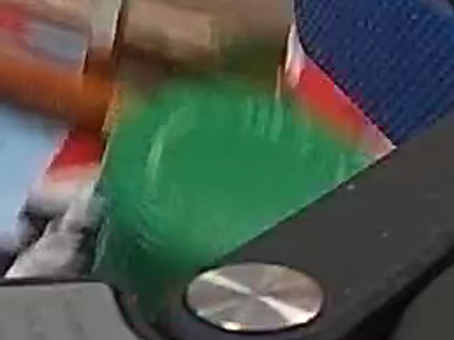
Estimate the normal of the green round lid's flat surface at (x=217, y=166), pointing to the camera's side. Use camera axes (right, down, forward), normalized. x=0.17, y=-0.72, z=-0.67
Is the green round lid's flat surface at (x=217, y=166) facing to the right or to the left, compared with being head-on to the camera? Right.
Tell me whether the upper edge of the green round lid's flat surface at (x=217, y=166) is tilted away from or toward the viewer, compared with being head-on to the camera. Away.
